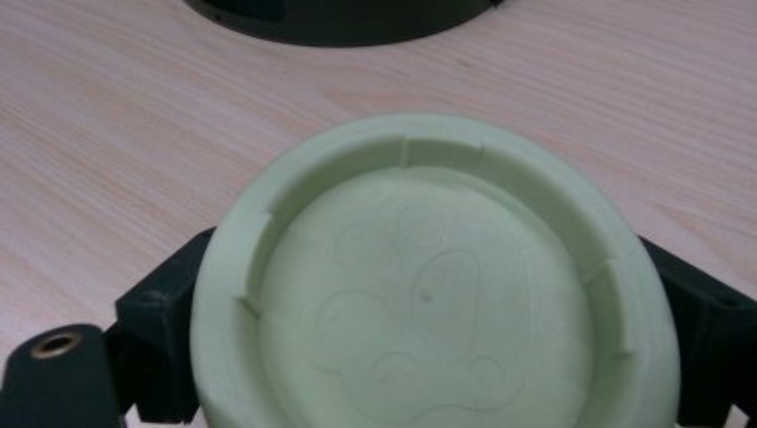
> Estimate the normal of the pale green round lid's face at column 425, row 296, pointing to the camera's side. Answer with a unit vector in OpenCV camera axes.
x=0.01, y=-0.41, z=-0.91
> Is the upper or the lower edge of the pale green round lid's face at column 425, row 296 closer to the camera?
The lower edge
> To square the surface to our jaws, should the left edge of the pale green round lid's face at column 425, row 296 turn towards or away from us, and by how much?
0°
